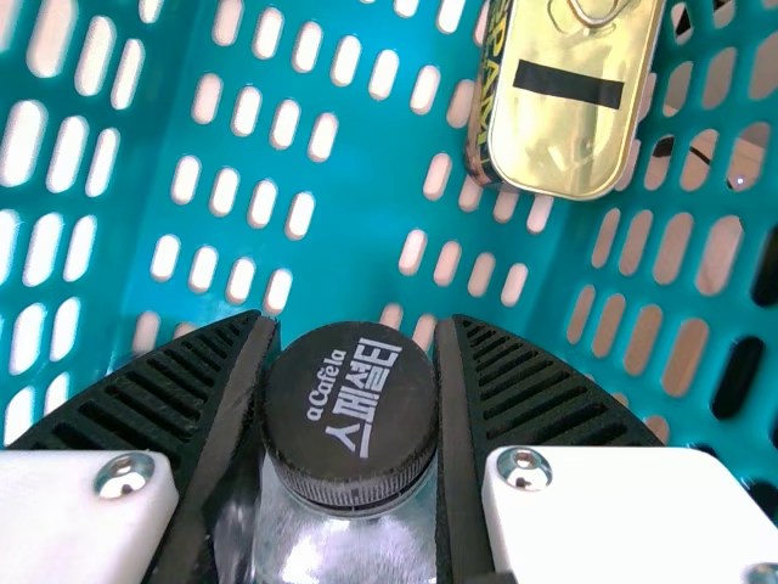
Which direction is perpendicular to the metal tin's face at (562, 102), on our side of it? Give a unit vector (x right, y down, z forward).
x=0.10, y=0.16, z=-0.98

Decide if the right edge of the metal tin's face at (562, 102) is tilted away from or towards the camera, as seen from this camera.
away

